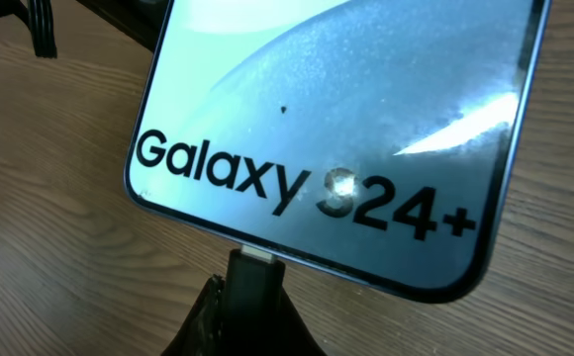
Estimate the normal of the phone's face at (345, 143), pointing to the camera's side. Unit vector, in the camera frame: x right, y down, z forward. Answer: x=-0.15, y=-0.08, z=-0.98
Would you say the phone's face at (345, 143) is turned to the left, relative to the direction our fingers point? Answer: yes
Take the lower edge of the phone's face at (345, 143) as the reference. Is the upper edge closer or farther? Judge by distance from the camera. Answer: farther
